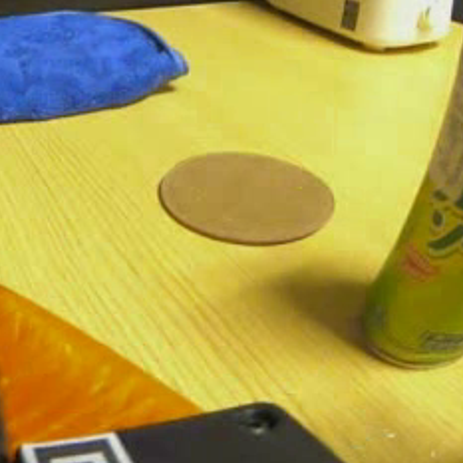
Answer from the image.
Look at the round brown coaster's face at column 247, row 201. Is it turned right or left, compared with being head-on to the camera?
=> Right
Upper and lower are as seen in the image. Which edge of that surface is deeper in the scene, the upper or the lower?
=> Upper
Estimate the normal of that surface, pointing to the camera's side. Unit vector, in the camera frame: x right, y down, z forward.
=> (0.15, -0.82, -0.55)
